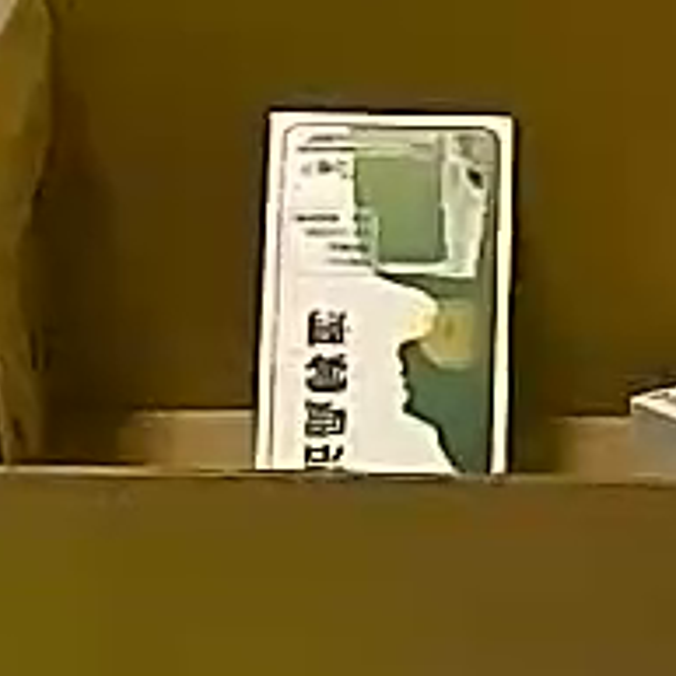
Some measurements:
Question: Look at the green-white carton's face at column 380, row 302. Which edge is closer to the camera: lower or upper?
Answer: lower

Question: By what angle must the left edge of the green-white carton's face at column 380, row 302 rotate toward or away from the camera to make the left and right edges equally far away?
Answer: 0°

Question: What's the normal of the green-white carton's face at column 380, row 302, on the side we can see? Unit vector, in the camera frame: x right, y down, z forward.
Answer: (-0.02, -0.25, -0.97)

